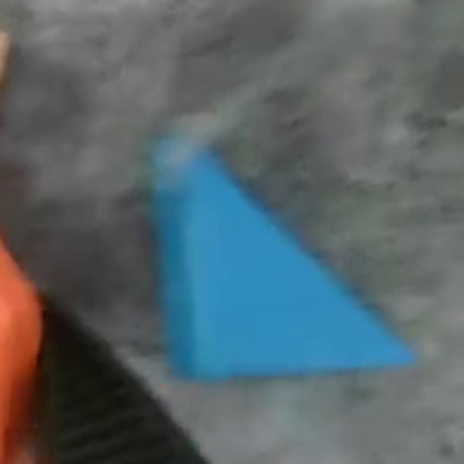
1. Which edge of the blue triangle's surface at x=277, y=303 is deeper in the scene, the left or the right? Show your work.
Normal (right, down, forward): (0.46, 0.01, -0.89)
Result: Right.
